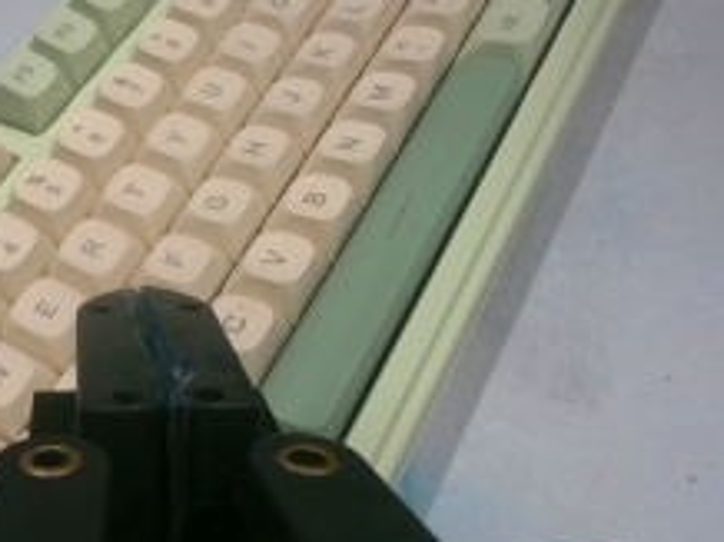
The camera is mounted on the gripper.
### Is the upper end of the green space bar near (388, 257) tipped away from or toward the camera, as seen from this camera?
away

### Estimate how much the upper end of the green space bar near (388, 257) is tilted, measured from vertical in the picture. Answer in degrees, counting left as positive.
-29

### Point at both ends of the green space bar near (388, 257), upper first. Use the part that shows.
(501, 51) and (293, 430)

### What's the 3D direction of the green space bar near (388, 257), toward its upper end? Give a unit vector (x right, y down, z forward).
(0.36, -0.70, 0.62)

